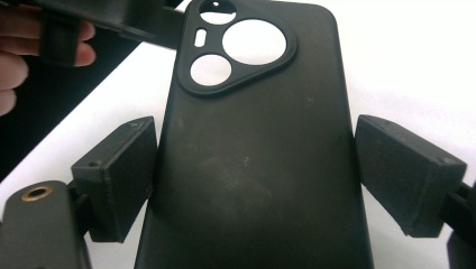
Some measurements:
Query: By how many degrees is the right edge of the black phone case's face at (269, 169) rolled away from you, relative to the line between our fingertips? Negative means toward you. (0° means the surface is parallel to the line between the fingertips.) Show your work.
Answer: Normal (right, down, forward): [0.01, -0.43, -0.90]
Line between the fingertips: [1.00, 0.01, 0.01]
Result: 0
